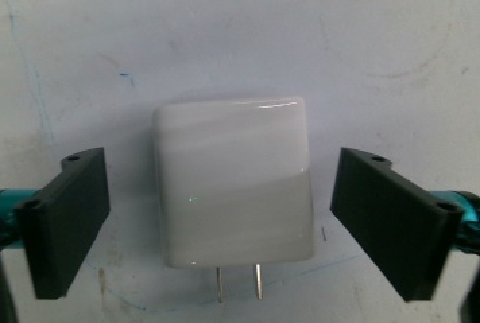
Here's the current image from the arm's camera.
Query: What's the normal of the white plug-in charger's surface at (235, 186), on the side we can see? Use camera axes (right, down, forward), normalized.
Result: x=0.12, y=0.02, z=-0.99
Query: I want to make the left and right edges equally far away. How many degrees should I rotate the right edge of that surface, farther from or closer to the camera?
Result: Turn it 6 degrees closer to the camera.
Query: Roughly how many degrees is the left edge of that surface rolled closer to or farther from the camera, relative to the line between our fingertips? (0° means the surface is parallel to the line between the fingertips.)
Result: 2 degrees farther.
